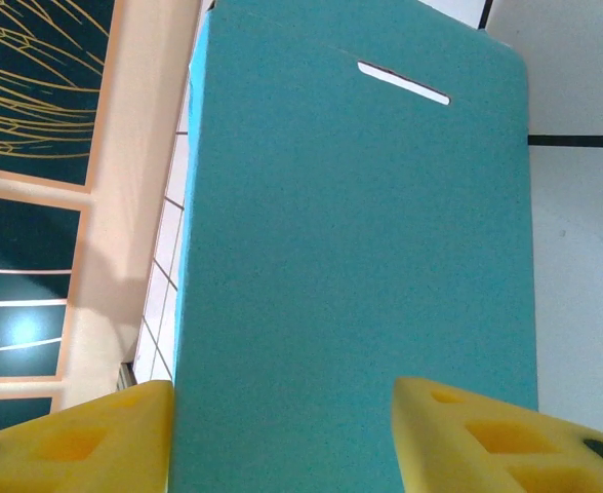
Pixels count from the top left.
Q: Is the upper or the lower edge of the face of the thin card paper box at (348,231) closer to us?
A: the lower edge
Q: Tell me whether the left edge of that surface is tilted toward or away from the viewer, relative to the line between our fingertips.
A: toward the viewer
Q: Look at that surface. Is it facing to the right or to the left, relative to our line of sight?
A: to the right
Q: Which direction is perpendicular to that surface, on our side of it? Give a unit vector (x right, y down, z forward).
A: x=0.54, y=-0.10, z=-0.84
